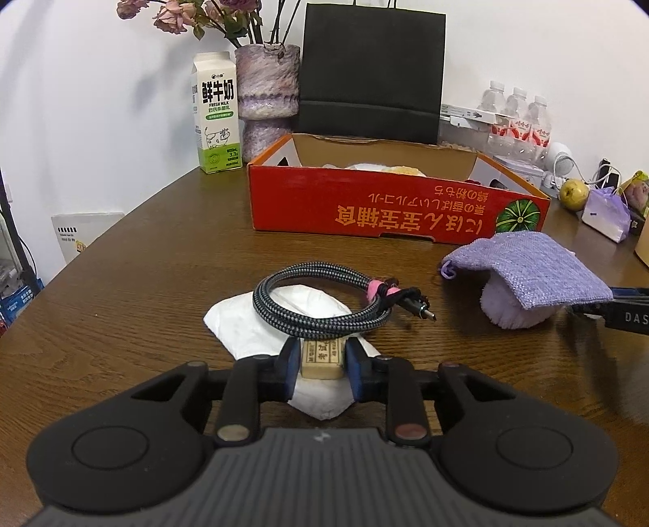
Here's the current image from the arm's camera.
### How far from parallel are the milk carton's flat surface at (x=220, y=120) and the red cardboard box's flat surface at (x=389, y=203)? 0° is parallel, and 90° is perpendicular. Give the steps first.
Normal (right, down, forward): [0.53, 0.46, -0.72]
Other normal: [-0.07, 0.58, -0.81]
Result: 36°

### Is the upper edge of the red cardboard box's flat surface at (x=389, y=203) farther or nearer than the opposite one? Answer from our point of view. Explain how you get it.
Normal (right, down, forward): [-0.07, 0.58, -0.81]
Result: nearer

